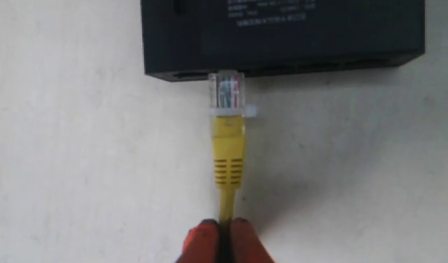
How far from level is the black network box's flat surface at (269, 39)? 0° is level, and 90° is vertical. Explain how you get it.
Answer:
Normal (right, down, forward): [-0.22, 0.05, -0.98]
Up: [-0.21, 0.03, -0.98]
Result: 1°
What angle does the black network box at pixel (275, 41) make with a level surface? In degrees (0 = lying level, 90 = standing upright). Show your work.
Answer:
Ends: left (142, 46); right (426, 33)
Axis, right to left (right, down, forward): [-0.98, -0.01, 0.20]
Up: [-0.21, 0.03, -0.98]
Result: 0°
